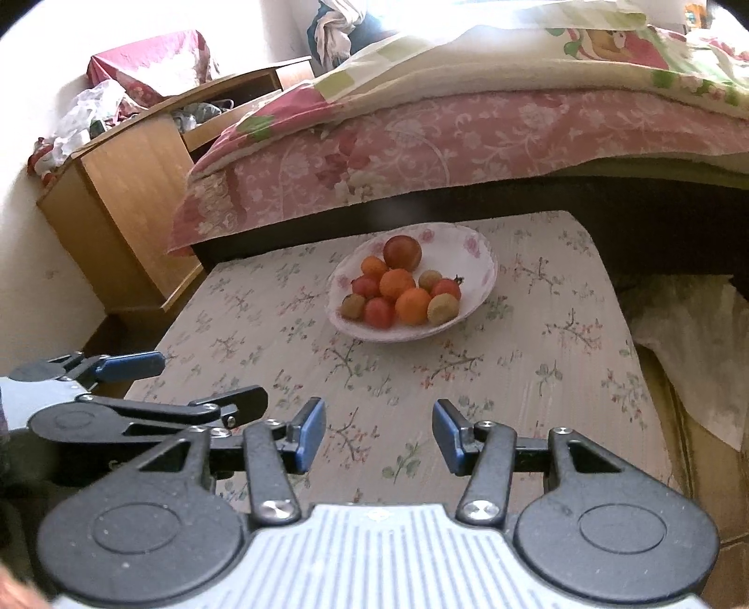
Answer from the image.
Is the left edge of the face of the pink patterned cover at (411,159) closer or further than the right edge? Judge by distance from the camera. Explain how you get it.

Normal (right, down, forward): [-0.33, 0.39, -0.86]
Result: Further

